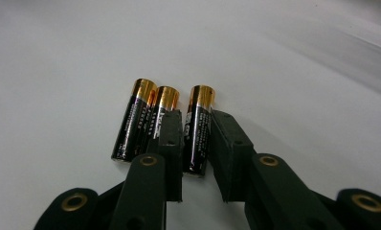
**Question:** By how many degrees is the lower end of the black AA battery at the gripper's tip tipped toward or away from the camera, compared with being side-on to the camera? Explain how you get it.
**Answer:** Ends: lower x=193, y=176; upper x=202, y=85
Axis, upper to lower (right, down, forward): x=-0.11, y=0.93, z=-0.34
Result: toward the camera by 17°

